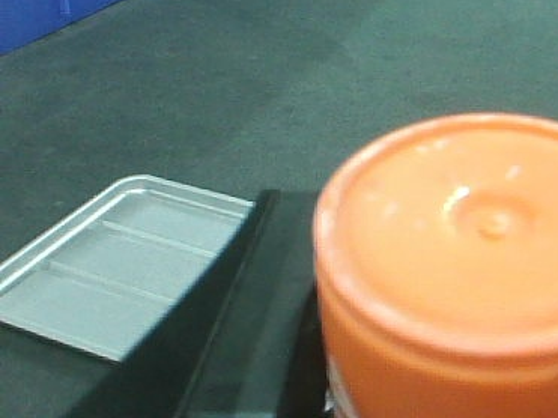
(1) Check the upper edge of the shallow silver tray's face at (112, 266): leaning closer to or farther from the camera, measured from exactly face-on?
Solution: Farther.
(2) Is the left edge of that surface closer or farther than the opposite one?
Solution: Farther.
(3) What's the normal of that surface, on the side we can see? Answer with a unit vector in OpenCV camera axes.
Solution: x=-0.07, y=-0.80, z=-0.60
